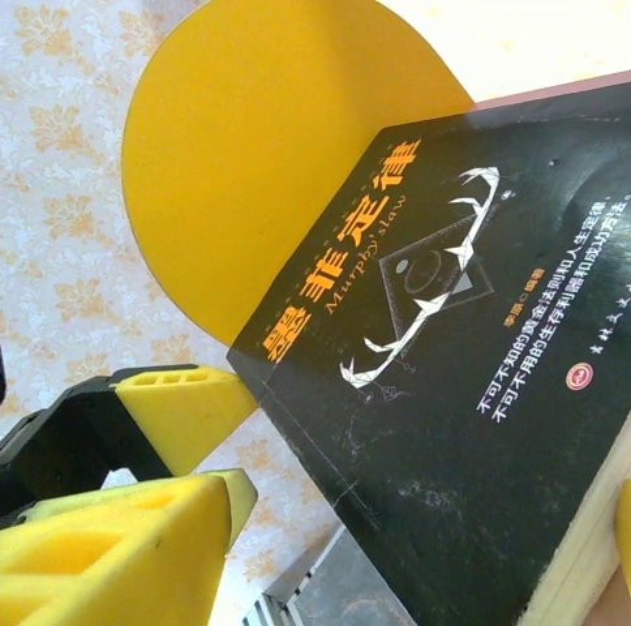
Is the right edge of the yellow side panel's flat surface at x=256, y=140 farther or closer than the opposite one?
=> Farther.
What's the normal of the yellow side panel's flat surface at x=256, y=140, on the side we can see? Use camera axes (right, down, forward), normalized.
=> [0.33, 0.22, -0.92]
